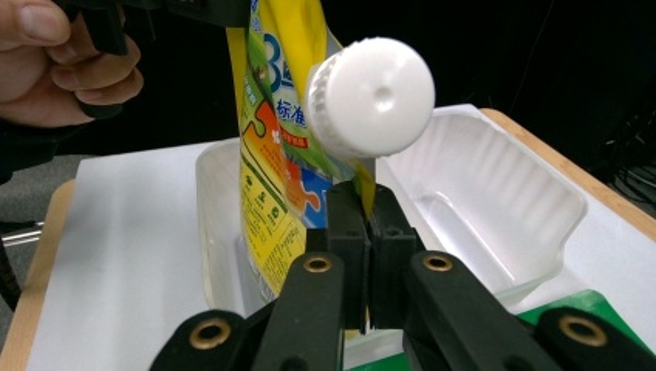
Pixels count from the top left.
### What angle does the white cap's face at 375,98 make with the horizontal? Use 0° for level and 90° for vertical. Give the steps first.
Normal (right, down, forward): x=0.08, y=0.15, z=-0.99
Up: x=0.06, y=-0.73, z=-0.68
Result: 55°

